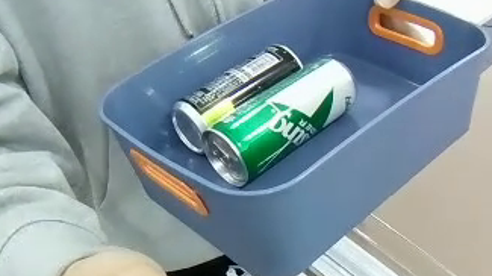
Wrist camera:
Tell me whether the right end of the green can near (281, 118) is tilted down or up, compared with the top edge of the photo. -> up
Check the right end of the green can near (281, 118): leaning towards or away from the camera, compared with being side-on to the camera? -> away from the camera
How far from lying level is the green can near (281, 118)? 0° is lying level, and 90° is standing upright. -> 3 degrees
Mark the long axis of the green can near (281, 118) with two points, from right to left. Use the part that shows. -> (350, 72) and (213, 167)
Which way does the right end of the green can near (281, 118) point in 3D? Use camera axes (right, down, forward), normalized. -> [0.72, -0.53, 0.45]
